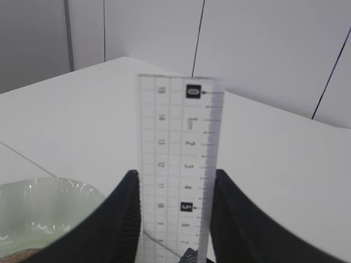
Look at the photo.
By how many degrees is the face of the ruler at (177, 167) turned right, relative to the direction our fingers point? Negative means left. -10
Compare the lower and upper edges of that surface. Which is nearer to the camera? upper
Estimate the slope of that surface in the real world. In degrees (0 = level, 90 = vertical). 87 deg
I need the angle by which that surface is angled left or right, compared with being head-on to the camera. left by 10 deg
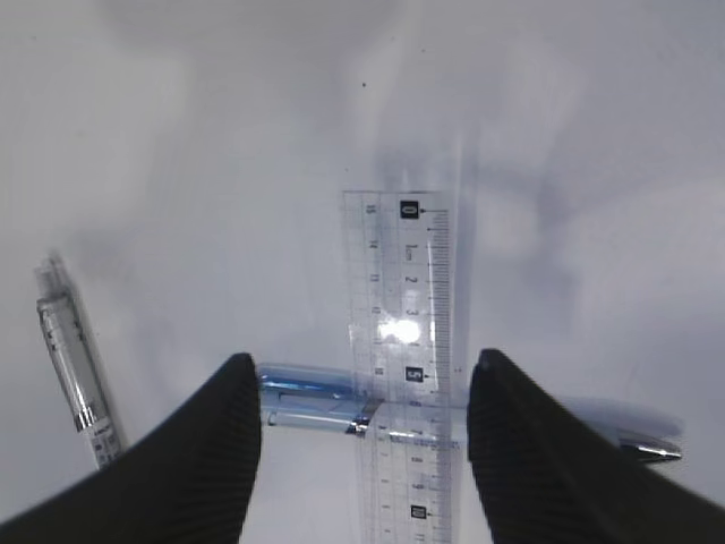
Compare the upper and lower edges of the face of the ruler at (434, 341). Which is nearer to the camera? upper
